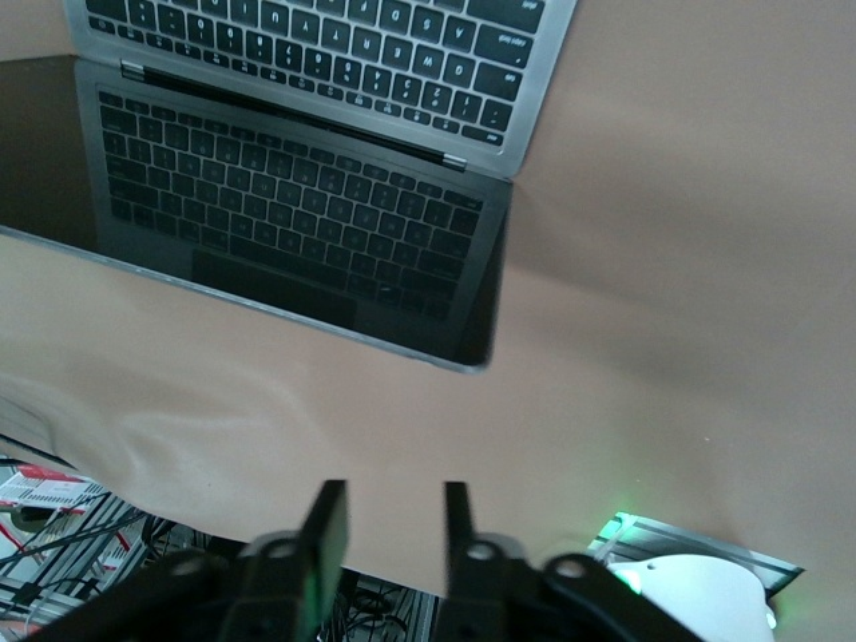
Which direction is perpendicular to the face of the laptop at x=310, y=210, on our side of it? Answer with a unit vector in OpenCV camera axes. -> [0.21, -0.76, -0.61]
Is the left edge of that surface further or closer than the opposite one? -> Closer.
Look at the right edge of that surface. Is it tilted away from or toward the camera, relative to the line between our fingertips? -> Away from the camera.
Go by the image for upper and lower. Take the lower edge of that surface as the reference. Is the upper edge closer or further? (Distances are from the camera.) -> Further.
